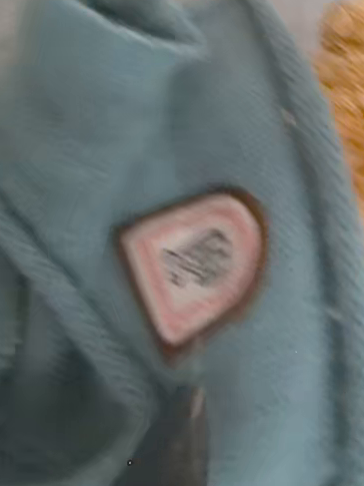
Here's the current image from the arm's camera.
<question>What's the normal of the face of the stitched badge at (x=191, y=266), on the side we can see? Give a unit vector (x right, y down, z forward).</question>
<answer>x=-0.28, y=-0.20, z=-0.94</answer>
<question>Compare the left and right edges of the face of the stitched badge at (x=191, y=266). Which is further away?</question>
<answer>left</answer>
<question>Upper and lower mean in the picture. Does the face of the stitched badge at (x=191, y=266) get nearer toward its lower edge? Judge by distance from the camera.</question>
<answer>yep</answer>
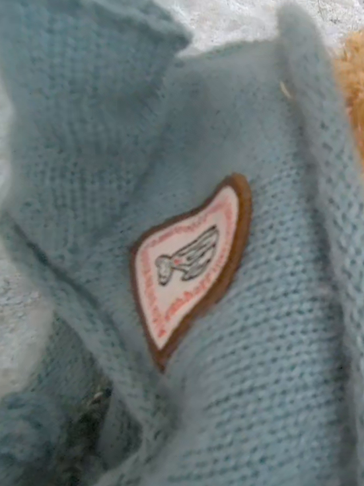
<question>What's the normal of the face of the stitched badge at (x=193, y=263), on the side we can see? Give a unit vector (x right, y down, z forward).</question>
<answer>x=-0.79, y=-0.34, z=-0.51</answer>
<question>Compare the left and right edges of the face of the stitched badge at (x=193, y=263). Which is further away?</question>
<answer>left</answer>
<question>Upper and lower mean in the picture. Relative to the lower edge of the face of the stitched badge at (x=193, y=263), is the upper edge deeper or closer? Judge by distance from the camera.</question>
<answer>deeper</answer>
